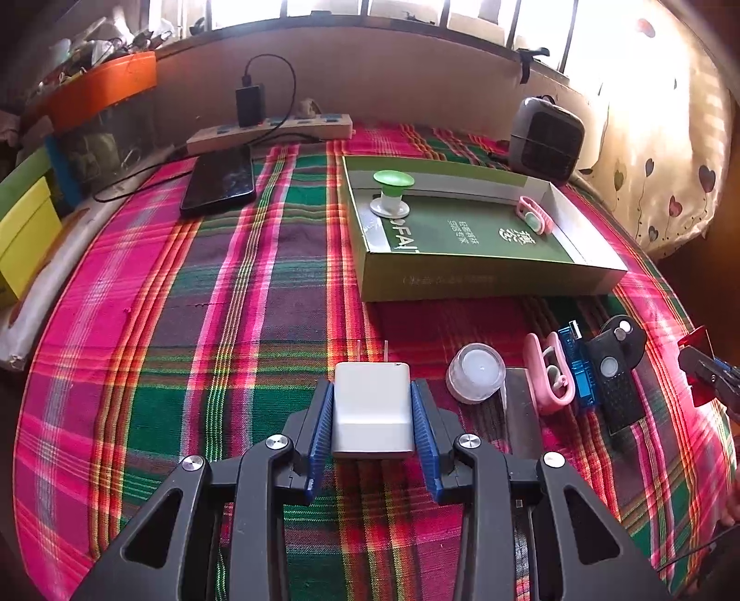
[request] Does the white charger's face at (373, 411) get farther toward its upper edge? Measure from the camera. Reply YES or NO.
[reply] YES
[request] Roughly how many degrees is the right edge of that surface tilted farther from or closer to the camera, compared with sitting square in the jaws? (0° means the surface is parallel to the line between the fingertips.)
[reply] 2° farther
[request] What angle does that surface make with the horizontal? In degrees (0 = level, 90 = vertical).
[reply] 2°
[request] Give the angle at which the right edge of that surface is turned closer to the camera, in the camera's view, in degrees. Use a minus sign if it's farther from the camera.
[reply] -4
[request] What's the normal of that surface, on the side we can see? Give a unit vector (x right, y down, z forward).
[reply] (0.05, -0.65, -0.76)
